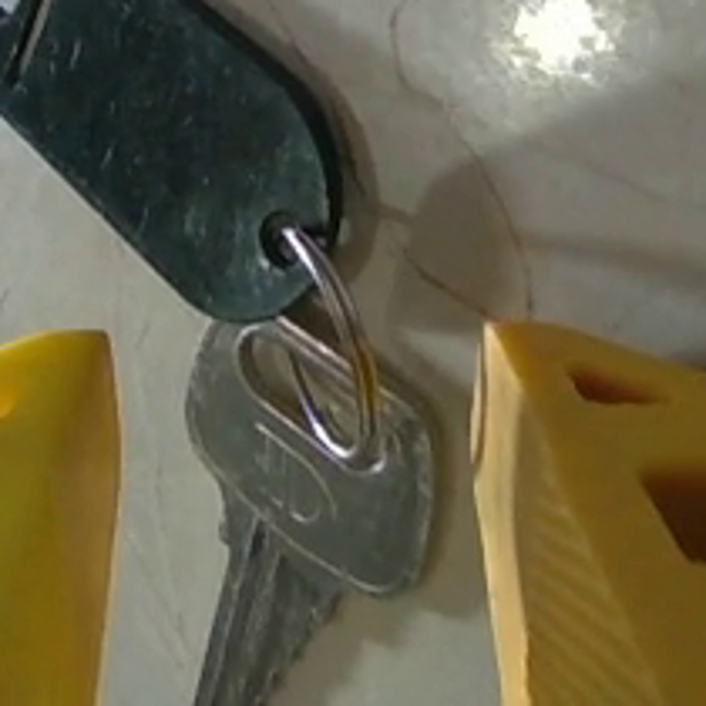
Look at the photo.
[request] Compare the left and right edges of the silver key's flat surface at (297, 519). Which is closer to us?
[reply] The right edge.
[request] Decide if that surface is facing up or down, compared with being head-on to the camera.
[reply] Down.
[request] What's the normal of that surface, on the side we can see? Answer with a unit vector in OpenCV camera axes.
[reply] (-0.61, 0.40, -0.69)
